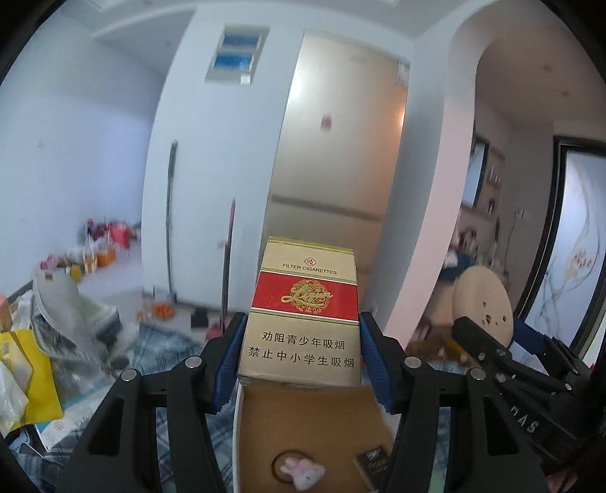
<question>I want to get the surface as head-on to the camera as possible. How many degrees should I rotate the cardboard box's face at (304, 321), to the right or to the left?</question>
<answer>Turn it 5 degrees to the left.</answer>
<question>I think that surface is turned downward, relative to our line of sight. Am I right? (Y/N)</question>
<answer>N</answer>
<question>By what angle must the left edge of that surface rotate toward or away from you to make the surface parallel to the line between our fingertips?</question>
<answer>Turn it 3 degrees away from me.</answer>
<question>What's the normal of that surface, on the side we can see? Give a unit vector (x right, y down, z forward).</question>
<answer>[0.07, -0.68, -0.73]</answer>
